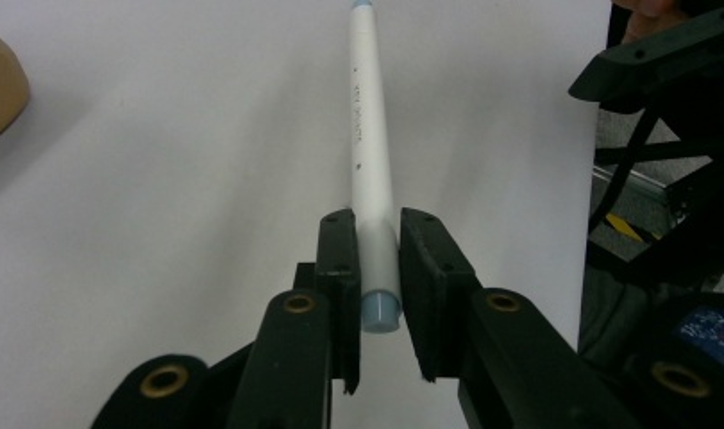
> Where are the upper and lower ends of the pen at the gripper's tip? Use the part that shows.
column 361, row 0 and column 381, row 333
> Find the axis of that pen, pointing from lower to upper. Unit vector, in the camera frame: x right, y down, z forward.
(-0.04, -0.86, 0.51)
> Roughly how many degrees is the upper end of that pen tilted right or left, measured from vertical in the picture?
3° left
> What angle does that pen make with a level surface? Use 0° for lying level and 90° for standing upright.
2°
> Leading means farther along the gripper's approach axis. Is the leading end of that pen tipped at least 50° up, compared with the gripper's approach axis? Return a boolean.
false
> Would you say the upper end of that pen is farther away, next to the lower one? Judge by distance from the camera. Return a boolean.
true
